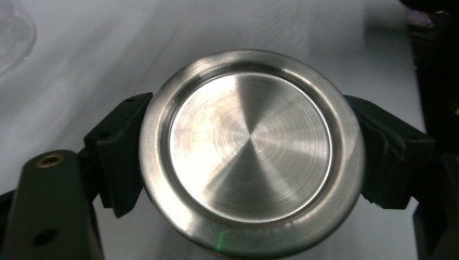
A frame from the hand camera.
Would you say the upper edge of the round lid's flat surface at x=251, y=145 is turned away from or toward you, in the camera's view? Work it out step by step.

Normal (right, down, forward): [0.00, -0.36, -0.93]
Result: away from me

